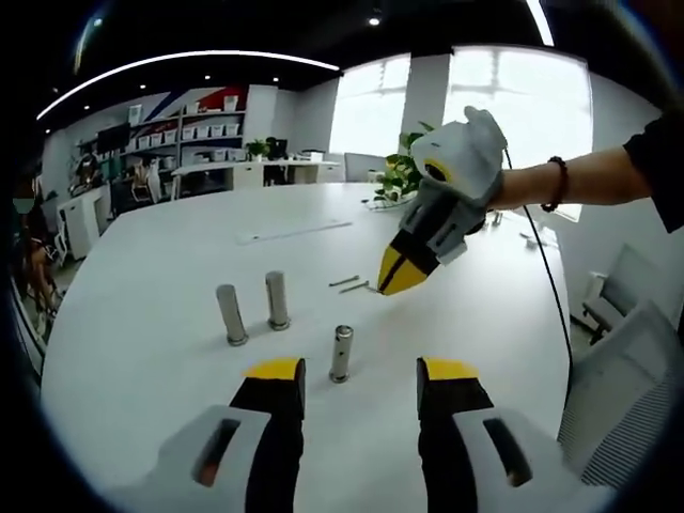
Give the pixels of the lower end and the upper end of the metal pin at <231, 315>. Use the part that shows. <239, 345> and <224, 284>
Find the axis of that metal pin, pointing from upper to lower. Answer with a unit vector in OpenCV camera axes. [-0.09, 0.91, 0.42]
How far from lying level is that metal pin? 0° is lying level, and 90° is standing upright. 88°
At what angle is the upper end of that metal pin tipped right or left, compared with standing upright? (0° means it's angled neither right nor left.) 1° right
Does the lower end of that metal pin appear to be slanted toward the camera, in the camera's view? no
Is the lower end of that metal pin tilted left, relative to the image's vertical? no
